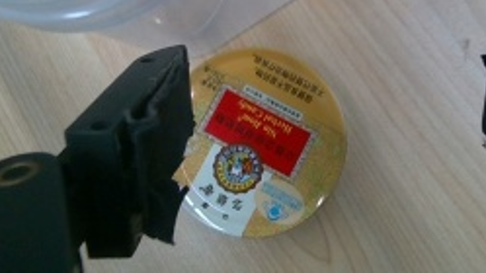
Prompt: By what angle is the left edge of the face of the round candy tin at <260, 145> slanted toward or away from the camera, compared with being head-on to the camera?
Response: 6 degrees away

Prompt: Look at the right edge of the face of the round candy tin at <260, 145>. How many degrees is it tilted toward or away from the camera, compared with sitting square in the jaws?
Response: 1 degree toward

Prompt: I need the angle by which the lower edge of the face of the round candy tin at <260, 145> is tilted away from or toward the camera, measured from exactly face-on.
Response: 3 degrees away

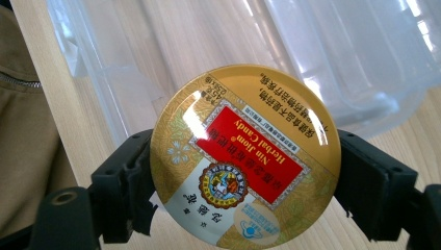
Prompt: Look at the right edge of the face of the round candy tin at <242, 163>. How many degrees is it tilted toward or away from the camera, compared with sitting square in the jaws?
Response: 3 degrees toward

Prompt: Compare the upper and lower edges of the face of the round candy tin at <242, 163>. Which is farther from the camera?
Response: Lower

